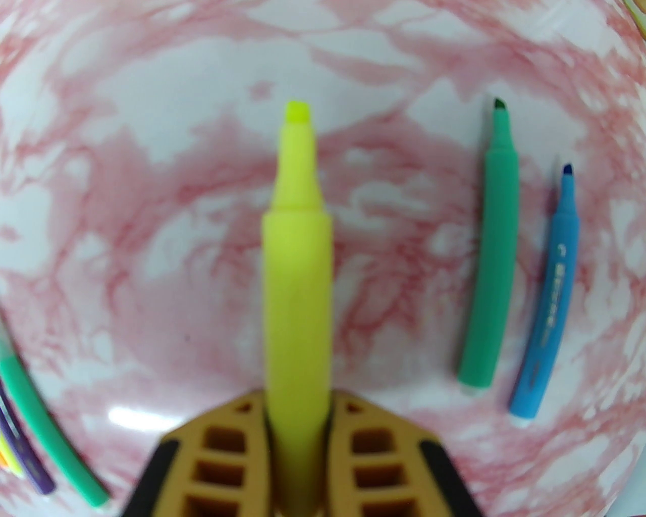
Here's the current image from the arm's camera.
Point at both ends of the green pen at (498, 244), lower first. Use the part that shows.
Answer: (471, 387) and (498, 98)
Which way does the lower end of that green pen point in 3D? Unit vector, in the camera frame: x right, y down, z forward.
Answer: (-0.13, 0.99, 0.02)
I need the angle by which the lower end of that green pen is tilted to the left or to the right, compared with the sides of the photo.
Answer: Left by 5°.
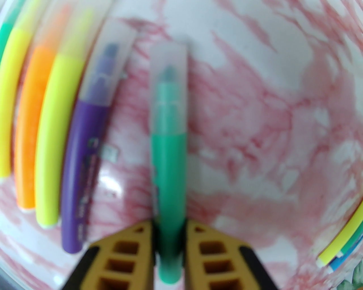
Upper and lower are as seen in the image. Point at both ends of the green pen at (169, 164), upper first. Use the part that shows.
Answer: (168, 41) and (170, 283)
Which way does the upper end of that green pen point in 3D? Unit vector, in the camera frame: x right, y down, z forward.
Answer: (0.00, -0.98, -0.19)
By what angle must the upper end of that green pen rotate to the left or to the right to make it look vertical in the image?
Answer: Turn it right by 1°.
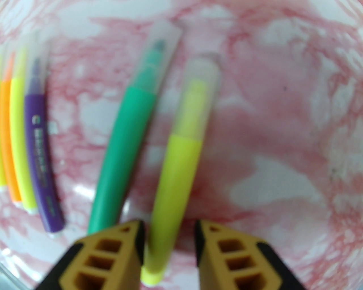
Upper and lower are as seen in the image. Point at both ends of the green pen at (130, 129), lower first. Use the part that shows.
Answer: (99, 237) and (172, 23)
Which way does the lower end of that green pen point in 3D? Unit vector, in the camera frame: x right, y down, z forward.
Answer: (-0.33, 0.95, 0.00)
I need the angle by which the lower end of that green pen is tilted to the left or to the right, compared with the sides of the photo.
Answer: Left by 19°.
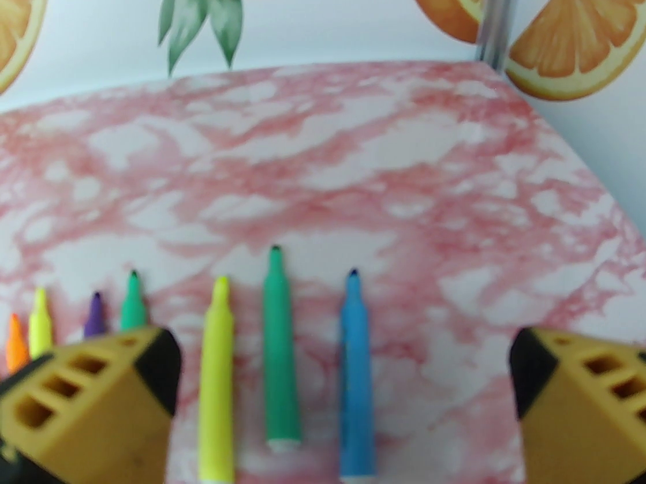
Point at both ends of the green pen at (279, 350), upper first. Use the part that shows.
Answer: (275, 246) and (286, 451)
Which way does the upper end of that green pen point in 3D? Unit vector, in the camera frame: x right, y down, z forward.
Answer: (-0.09, -0.75, 0.65)
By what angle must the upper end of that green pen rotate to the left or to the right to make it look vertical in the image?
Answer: Turn it right by 3°.
